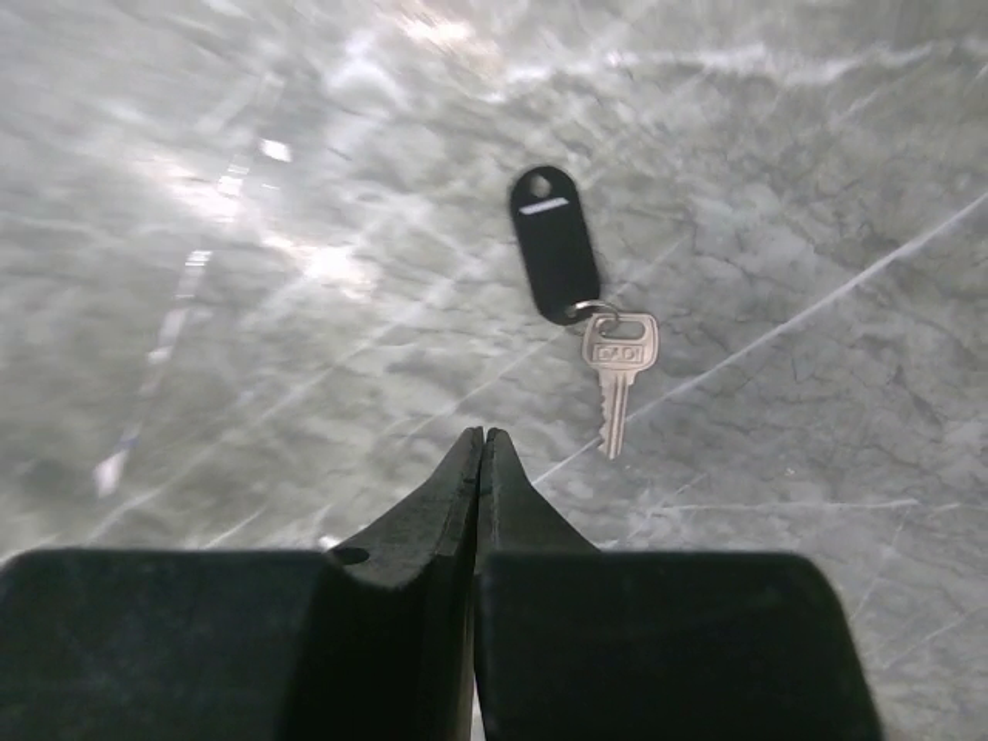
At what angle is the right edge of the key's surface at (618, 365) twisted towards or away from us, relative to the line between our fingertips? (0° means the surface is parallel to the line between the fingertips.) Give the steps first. Normal (right, down, forward): [-0.08, 0.34, -0.94]
Line between the fingertips: [1.00, 0.00, -0.03]
Result: Towards by 3°
